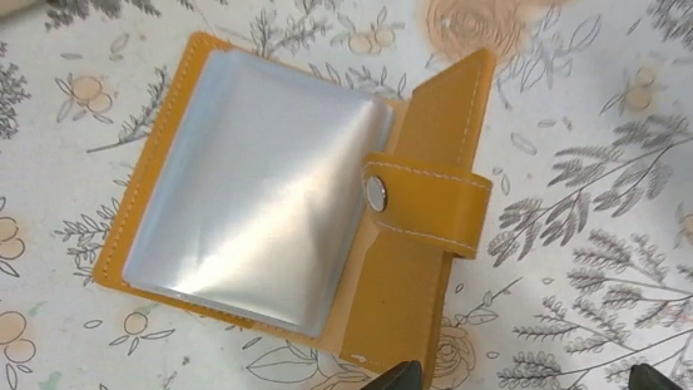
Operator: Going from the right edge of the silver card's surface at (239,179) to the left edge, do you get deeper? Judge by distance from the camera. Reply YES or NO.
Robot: YES
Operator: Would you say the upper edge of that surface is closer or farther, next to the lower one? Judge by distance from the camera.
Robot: Farther
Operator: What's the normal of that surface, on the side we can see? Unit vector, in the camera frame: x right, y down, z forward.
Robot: (-0.15, -0.37, -0.92)
